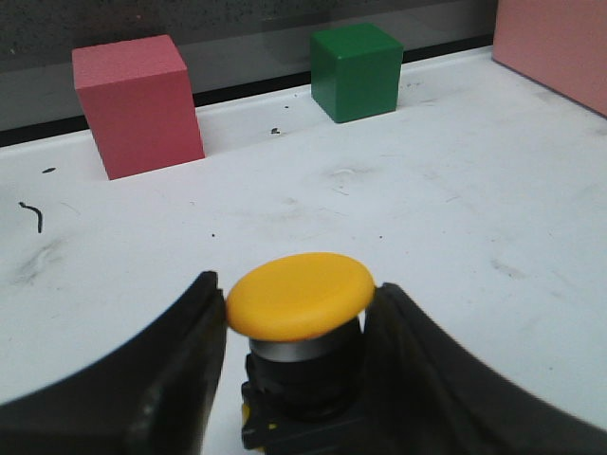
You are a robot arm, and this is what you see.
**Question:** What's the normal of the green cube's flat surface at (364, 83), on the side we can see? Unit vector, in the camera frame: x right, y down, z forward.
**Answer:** x=0.33, y=0.62, z=-0.71

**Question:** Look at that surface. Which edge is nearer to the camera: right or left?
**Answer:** Left

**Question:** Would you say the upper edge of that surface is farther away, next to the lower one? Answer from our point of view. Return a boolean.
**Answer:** False

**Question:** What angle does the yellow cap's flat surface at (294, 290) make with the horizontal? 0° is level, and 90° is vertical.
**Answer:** 20 degrees

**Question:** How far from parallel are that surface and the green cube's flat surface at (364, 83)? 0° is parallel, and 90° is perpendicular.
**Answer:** 70 degrees

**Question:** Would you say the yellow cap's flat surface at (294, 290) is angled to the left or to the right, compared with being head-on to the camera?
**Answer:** Left

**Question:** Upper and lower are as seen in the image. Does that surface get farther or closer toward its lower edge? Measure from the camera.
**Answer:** Closer

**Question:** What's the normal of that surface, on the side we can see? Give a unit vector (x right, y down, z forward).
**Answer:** x=-0.13, y=-0.91, z=-0.38

